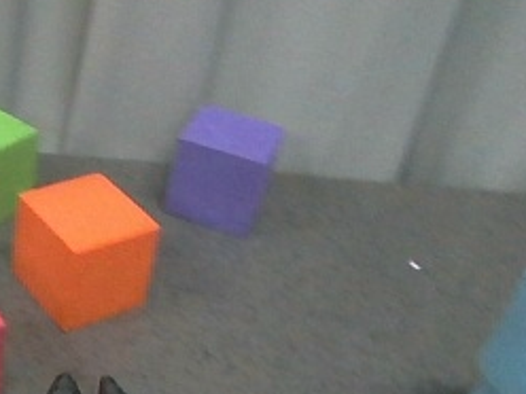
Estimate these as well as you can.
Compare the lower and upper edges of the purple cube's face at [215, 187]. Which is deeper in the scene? Lower
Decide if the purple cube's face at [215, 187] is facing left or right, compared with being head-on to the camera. Left
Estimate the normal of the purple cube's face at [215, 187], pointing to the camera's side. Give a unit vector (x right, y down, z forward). (-0.26, 0.49, -0.83)
